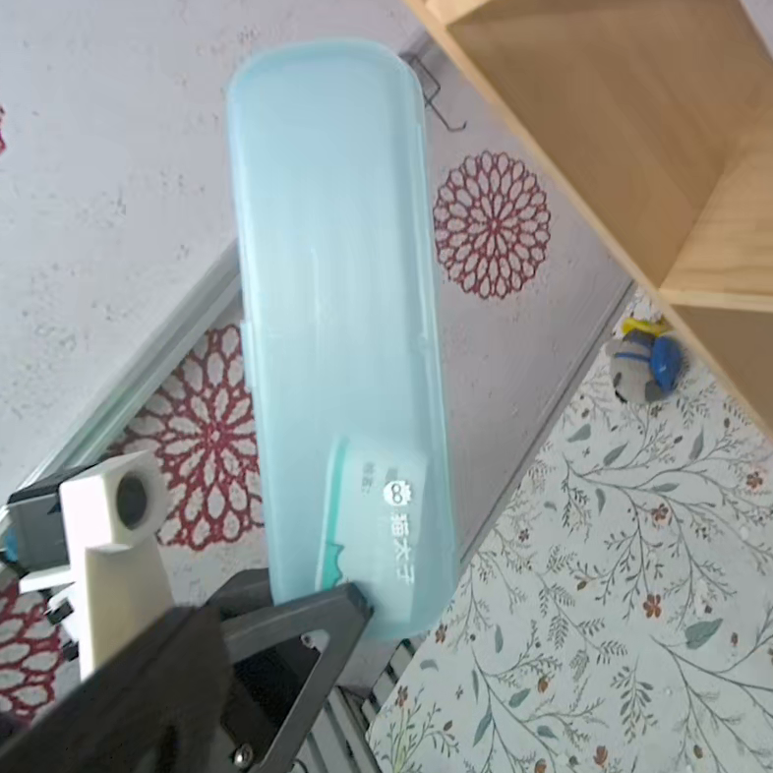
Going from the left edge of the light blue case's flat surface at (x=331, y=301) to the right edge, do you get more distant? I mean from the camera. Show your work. Normal (right, down, forward): (-0.27, 0.22, -0.94)
Result: Nope
